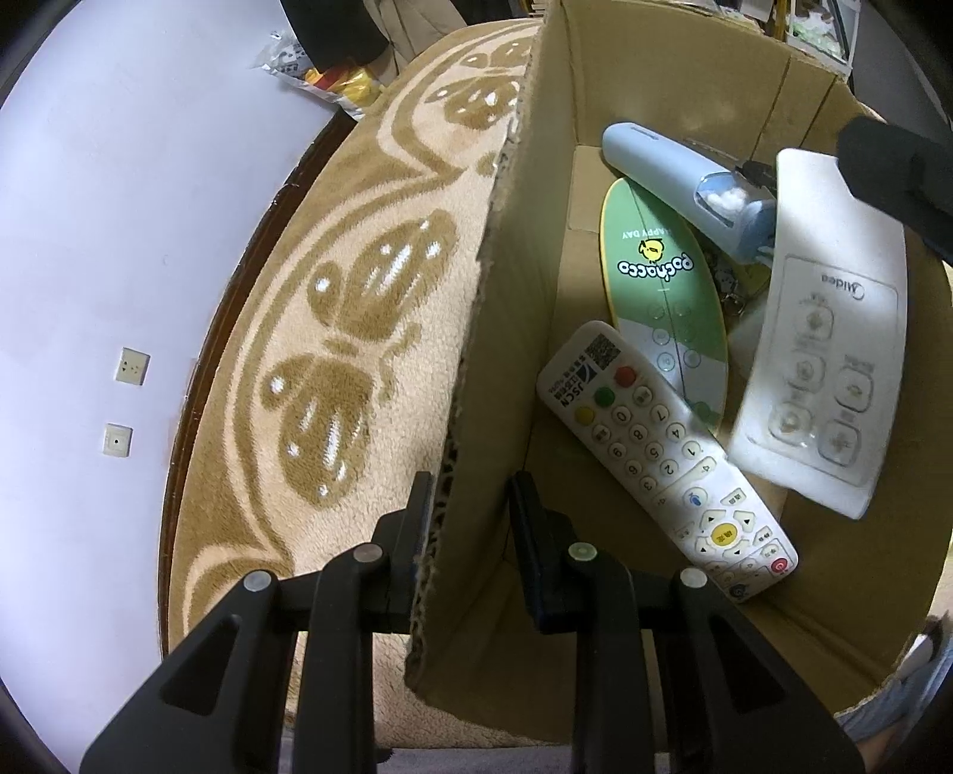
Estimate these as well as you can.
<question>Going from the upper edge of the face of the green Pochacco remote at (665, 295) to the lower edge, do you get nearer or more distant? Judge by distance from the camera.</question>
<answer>Nearer</answer>
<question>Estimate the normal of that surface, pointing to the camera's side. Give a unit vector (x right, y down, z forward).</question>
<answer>x=-0.32, y=-0.14, z=-0.94</answer>
